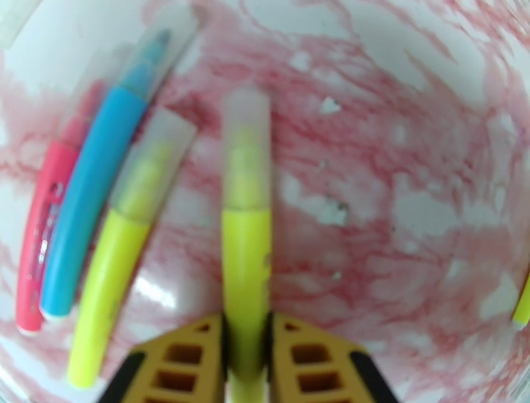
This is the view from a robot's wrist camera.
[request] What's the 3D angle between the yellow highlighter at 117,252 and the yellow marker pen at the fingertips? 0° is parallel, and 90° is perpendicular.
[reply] 26 deg
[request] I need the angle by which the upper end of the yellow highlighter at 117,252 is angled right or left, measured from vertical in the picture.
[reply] 20 deg right
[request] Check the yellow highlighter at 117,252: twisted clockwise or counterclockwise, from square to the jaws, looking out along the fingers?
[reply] Clockwise
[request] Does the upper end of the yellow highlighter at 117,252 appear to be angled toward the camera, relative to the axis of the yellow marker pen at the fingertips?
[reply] Yes
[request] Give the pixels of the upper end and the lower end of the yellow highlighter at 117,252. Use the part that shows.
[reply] 179,116 and 79,388
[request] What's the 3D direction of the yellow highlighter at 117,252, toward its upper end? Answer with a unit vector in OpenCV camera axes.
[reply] (0.44, -0.90, 0.00)
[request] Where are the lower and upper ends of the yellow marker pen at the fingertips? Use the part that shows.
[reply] 245,402 and 249,87
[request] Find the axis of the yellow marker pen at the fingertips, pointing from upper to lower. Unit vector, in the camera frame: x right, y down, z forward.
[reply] (-0.01, 1.00, 0.00)
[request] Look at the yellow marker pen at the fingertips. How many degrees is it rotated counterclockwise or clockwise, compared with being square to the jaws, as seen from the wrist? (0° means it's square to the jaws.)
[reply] 1 deg clockwise
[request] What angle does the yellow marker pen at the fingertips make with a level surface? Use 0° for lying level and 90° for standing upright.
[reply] 4 deg
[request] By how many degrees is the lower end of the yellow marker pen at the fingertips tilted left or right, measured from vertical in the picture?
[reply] 1 deg left
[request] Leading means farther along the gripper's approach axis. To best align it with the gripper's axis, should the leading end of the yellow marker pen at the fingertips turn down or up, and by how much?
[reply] Turn it 61 deg down
